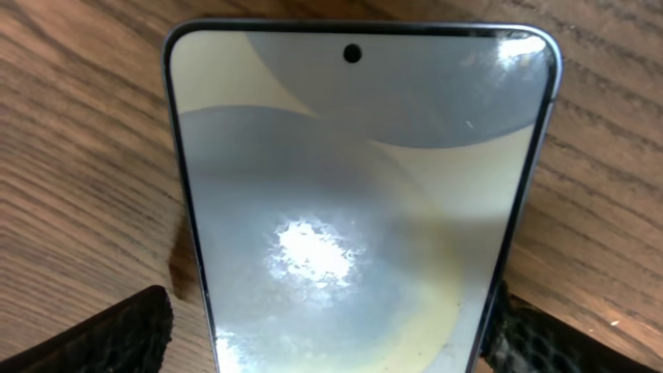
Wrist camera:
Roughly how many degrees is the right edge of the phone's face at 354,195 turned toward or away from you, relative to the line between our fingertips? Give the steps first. Normal (right, down, forward): (-0.08, 0.37, -0.92)
Line between the fingertips: (1.00, 0.01, 0.00)
Result: 4° toward
